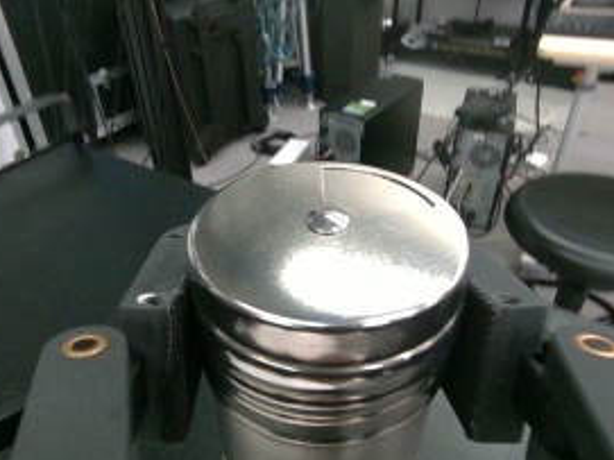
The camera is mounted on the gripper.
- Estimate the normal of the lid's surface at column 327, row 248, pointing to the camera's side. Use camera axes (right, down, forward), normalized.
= x=0.02, y=-0.81, z=-0.59
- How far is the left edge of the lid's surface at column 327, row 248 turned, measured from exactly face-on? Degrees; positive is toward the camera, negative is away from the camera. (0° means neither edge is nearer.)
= 4
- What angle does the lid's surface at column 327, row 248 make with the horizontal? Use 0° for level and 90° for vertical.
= 1 degree
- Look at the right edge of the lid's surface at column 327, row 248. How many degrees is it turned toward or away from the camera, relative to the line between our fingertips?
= Toward by 2 degrees
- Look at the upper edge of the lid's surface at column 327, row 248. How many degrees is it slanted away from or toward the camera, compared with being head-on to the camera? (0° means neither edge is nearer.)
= Away by 52 degrees
